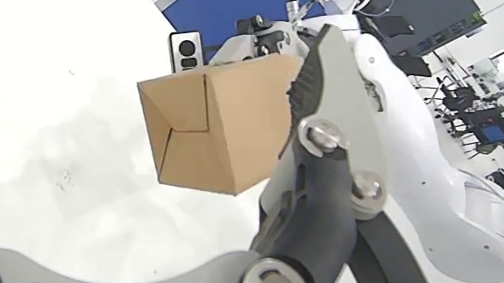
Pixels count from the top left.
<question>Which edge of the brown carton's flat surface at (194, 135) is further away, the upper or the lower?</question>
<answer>Lower</answer>
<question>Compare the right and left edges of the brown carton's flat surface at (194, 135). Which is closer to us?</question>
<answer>Right</answer>
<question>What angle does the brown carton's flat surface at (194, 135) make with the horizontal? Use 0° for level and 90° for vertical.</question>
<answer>74 degrees</answer>
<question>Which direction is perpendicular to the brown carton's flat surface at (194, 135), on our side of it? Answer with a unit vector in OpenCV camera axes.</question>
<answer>x=-0.64, y=0.18, z=-0.75</answer>
